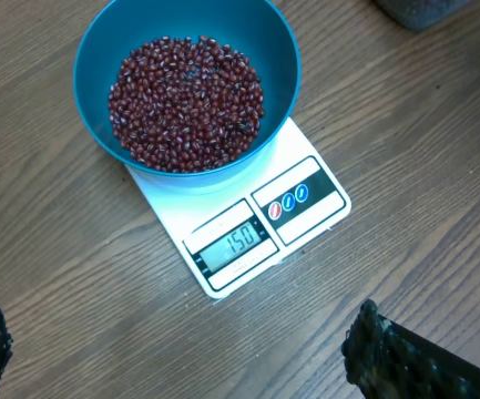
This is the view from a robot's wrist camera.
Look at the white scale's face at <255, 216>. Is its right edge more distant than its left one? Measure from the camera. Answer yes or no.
yes
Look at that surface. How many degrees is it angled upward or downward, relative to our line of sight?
upward by 6 degrees
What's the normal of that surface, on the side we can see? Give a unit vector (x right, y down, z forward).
x=0.12, y=-0.16, z=-0.98
